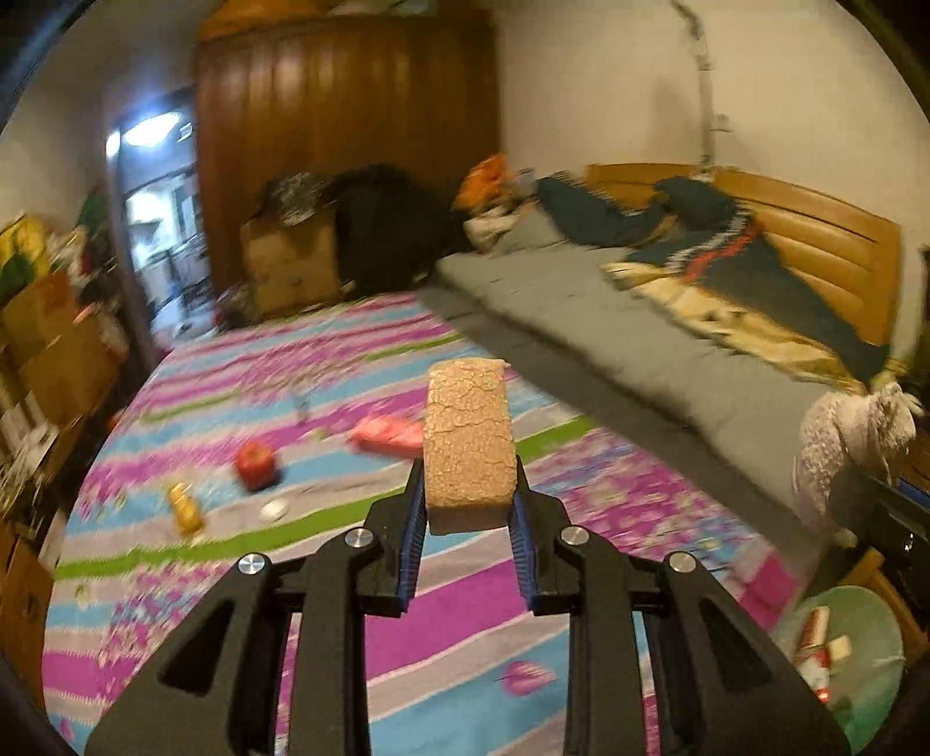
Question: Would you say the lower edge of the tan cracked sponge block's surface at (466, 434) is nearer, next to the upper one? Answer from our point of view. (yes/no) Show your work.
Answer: Normal (right, down, forward): (-0.05, -0.53, -0.85)
Result: yes

